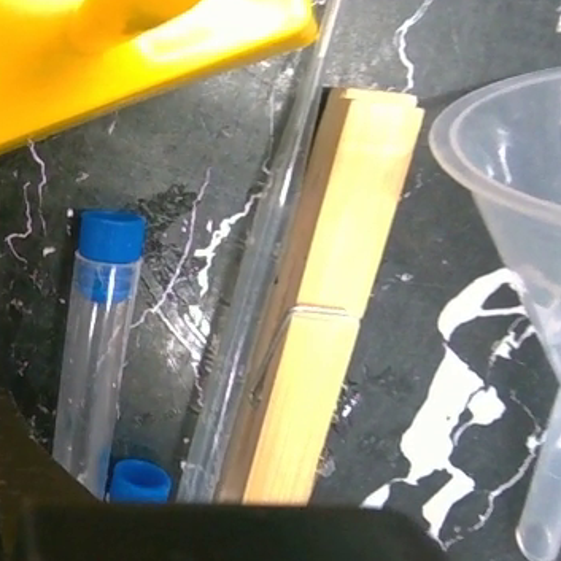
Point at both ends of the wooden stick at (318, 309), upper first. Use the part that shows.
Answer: (388, 92) and (251, 510)
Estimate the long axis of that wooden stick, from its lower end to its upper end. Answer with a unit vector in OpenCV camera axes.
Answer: [0.26, -0.95, -0.20]
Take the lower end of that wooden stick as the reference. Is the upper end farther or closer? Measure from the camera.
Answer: closer
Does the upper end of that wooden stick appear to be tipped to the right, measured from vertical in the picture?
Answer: yes
